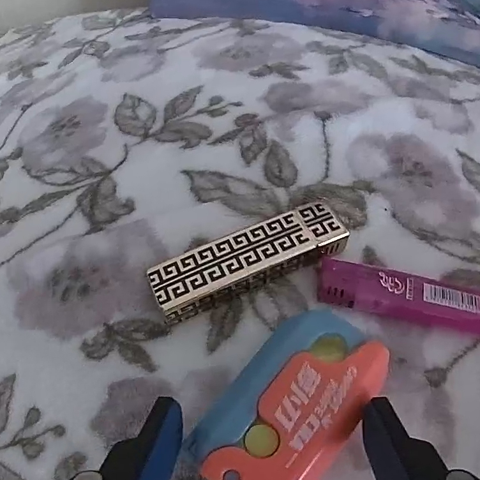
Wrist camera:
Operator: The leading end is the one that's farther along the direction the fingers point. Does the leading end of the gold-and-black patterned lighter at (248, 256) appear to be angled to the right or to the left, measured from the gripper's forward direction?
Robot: Right.
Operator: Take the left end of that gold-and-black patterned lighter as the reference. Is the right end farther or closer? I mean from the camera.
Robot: Farther.
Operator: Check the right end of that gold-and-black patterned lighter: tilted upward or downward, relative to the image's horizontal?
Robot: Up.
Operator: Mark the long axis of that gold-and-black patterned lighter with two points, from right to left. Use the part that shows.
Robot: (342, 214) and (155, 300)
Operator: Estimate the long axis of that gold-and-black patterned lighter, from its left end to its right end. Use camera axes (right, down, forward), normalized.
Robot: [0.89, -0.40, 0.20]
